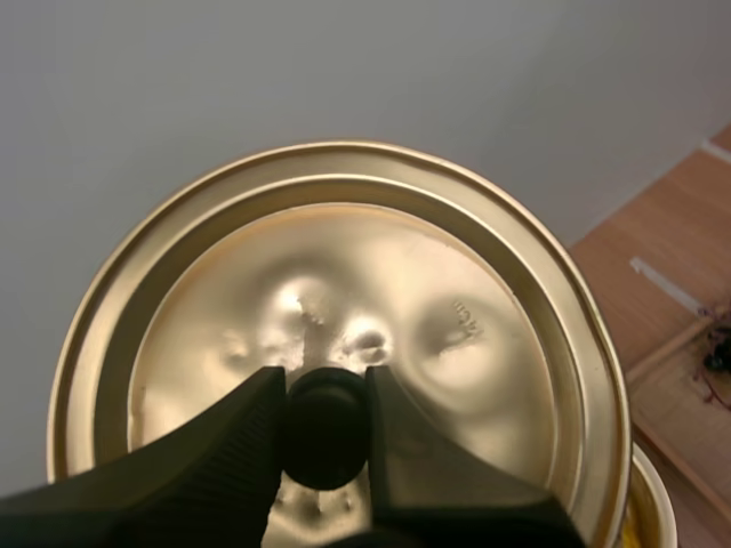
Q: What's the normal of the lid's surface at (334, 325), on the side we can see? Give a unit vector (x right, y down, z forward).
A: (-0.08, -0.13, -0.99)
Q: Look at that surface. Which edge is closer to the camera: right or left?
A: The right edge.
